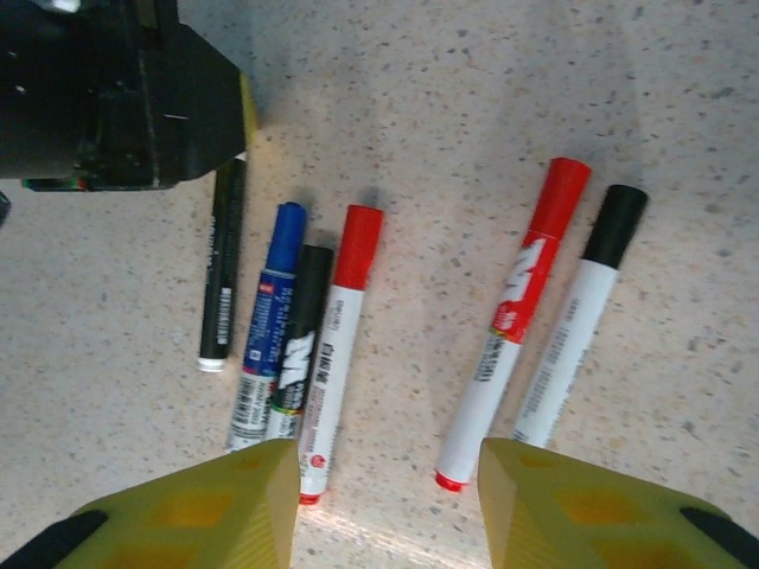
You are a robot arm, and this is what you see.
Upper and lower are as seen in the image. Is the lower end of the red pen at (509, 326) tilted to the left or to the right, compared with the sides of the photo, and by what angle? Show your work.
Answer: Ends: lower (445, 489); upper (572, 159)
Result: to the left by 21°
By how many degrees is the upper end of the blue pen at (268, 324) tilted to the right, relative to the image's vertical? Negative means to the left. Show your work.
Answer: Ends: upper (294, 203); lower (241, 452)
Result: 12
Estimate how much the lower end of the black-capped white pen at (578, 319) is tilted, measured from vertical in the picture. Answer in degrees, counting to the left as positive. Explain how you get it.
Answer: Ends: lower (527, 445); upper (631, 186)
Result: 22
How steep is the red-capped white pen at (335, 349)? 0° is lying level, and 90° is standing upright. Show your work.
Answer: Ends: upper (365, 206); lower (304, 504)
Axis, lower to upper (right, down, forward): x=0.20, y=-0.98, z=-0.04
Up: x=-0.36, y=-0.03, z=-0.93
Result: 0°
